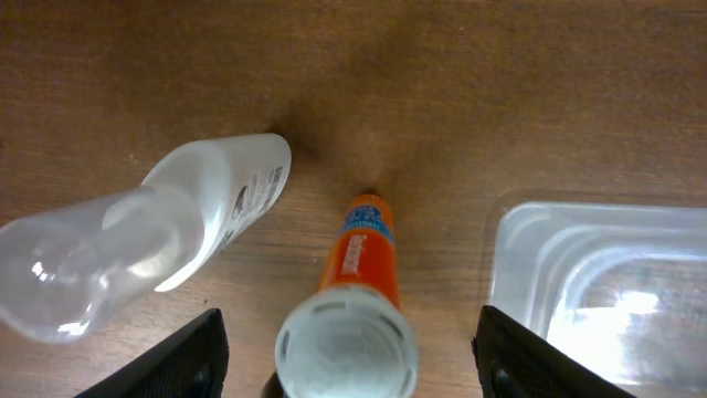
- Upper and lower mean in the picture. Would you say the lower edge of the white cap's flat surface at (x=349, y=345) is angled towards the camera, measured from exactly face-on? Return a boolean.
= False
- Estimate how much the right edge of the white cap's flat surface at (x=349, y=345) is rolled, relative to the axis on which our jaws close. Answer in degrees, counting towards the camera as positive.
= 6
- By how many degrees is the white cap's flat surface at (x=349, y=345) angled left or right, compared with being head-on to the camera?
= Left by 7°.
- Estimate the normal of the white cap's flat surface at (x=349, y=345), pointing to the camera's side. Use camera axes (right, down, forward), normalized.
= [-0.10, 0.11, -0.99]
